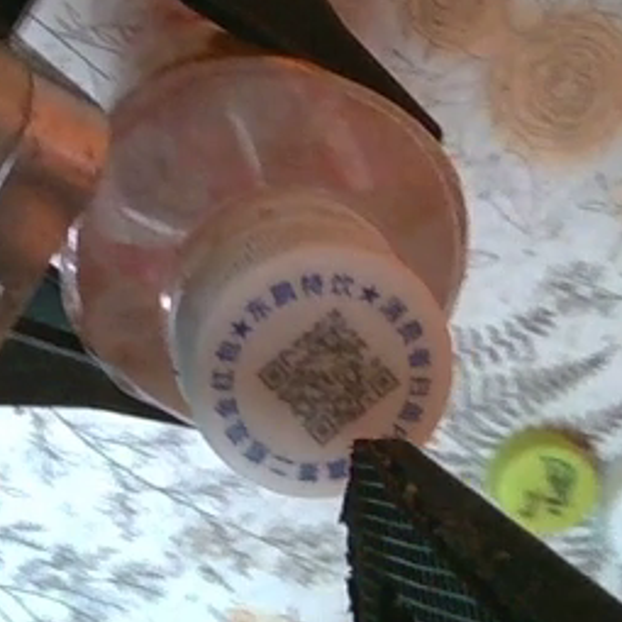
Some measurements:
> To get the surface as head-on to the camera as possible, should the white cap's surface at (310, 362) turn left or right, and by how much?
turn it 13° left
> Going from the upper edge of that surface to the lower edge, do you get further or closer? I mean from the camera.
further
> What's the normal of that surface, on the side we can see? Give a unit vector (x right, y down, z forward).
x=0.21, y=0.31, z=-0.93
